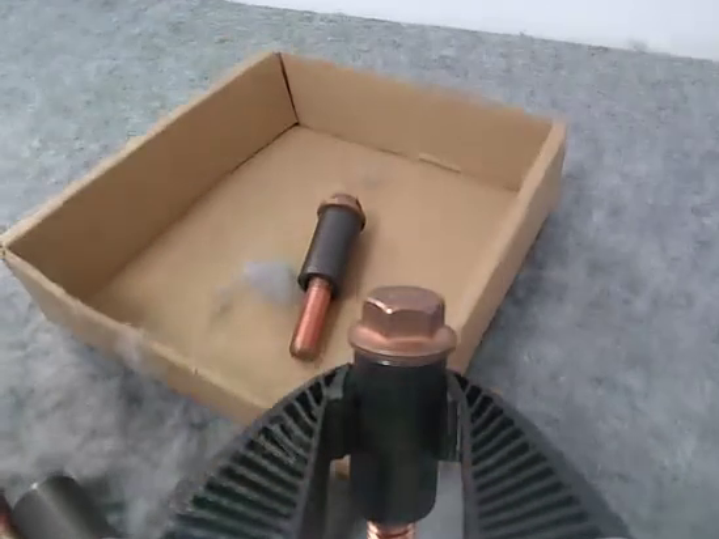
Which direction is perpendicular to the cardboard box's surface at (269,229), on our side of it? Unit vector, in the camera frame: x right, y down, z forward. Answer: (-0.11, -0.63, -0.77)
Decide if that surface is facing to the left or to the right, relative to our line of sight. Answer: To the left
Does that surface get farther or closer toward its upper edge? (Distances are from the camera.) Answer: Farther
